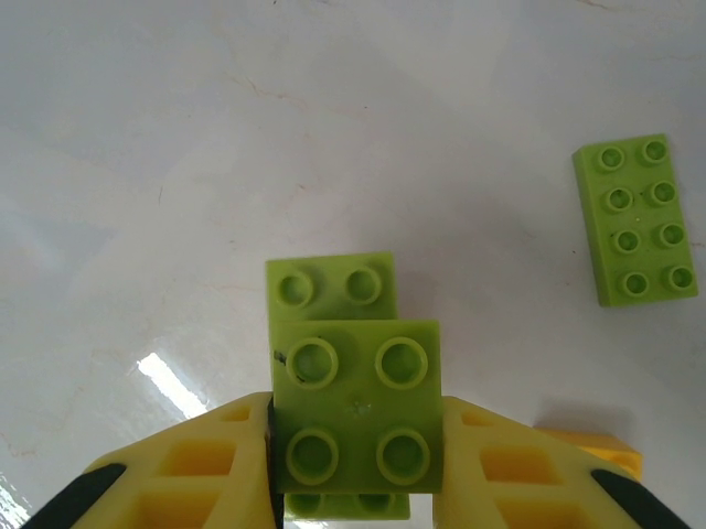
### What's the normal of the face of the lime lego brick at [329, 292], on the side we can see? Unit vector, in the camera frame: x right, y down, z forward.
x=-0.08, y=-0.07, z=-0.99

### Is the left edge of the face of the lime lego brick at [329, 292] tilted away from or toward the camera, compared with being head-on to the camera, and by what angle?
8 degrees away

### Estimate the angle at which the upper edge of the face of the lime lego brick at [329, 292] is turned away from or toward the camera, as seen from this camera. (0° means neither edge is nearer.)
1 degree away

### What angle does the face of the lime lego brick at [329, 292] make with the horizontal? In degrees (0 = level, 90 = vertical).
1 degree

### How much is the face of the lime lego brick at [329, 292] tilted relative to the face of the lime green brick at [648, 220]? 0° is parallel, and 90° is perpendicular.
2 degrees

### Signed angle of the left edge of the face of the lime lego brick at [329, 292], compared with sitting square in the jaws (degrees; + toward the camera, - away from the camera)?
-5

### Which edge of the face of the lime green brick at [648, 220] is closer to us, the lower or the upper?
Lower

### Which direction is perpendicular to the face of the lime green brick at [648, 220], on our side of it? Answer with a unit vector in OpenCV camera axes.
x=-0.11, y=-0.10, z=-0.99

